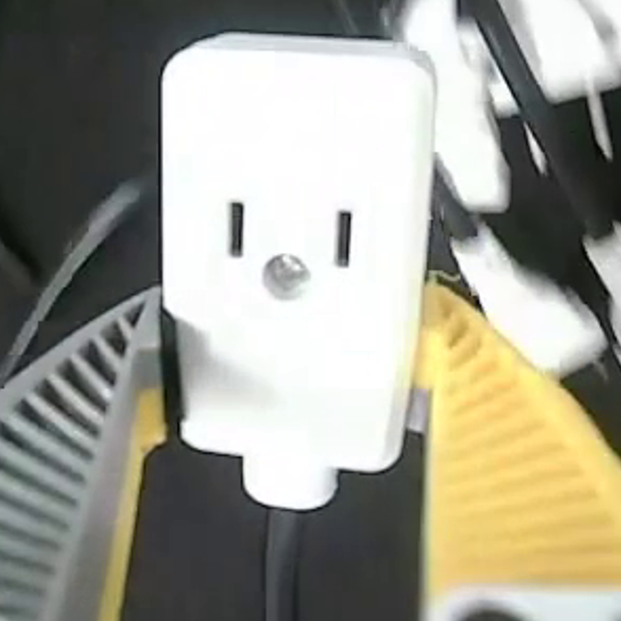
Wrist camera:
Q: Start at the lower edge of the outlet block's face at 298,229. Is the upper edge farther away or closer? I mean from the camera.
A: closer
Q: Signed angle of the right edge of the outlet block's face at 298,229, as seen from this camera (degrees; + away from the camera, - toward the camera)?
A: -8
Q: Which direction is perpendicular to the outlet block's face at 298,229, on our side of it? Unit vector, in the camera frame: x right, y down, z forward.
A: (-0.12, 0.35, -0.93)
